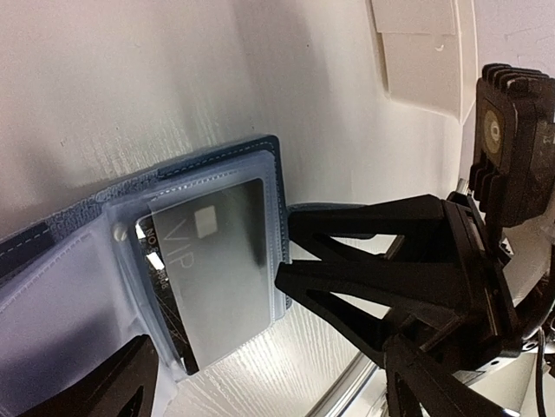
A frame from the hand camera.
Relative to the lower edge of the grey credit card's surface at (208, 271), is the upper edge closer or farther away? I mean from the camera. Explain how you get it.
Normal (right, down, forward): x=0.69, y=0.27, z=-0.67
Result: closer
